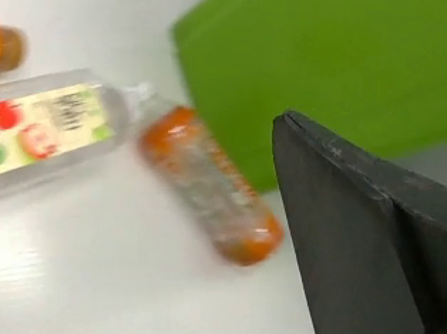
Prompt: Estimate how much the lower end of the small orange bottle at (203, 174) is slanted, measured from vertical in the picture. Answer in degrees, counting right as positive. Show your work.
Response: Ends: lower (266, 257); upper (144, 97)
Result: 37

